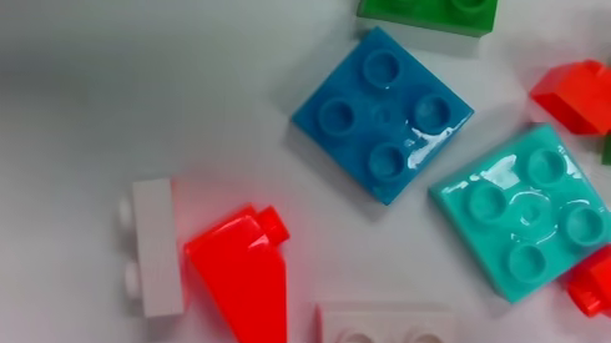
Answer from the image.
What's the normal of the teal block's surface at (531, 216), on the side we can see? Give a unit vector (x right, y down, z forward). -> [0.05, 0.03, -1.00]
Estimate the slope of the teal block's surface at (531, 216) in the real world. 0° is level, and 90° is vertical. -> 3°.
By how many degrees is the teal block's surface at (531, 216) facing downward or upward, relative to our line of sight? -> 5° down.
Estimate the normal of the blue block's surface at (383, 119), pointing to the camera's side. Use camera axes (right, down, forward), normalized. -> [0.05, 0.07, -1.00]
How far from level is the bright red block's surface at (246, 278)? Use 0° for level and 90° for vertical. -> 2°.
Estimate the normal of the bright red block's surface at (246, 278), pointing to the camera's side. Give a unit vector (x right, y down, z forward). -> [0.11, 0.04, -0.99]
